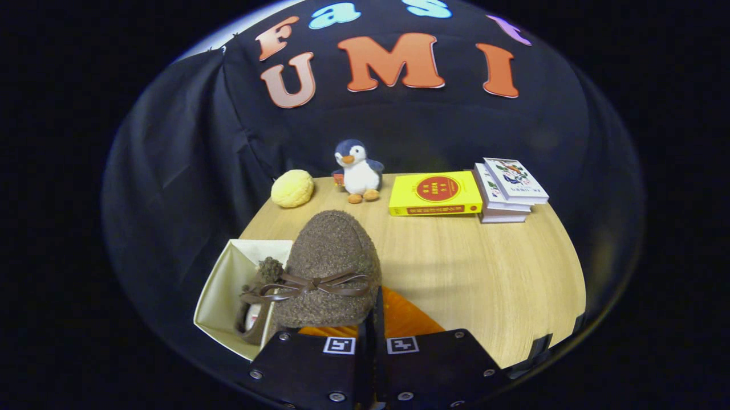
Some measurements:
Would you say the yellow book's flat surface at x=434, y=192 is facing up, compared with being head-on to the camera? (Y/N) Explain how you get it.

Normal (right, down, forward): x=-0.31, y=-0.74, z=-0.60
Result: Y

